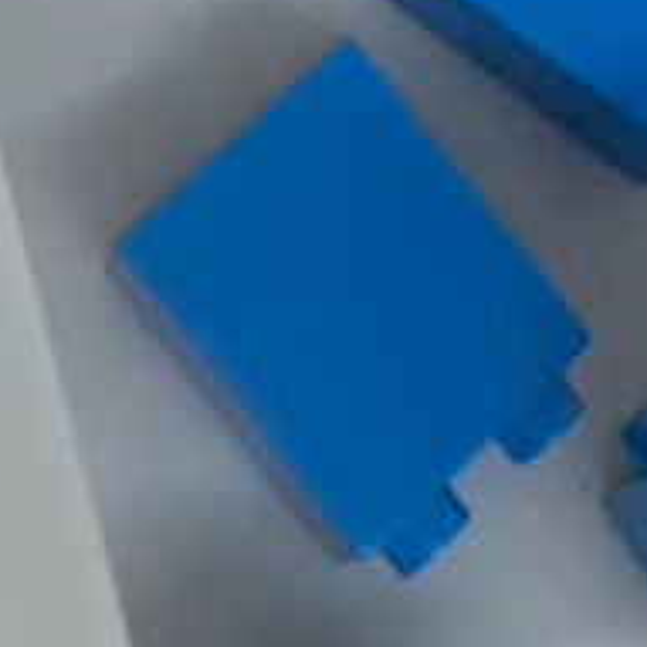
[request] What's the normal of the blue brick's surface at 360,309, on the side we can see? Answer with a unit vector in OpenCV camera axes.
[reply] x=0.17, y=-0.13, z=-0.98
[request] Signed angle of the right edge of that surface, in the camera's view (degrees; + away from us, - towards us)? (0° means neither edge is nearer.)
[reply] 11
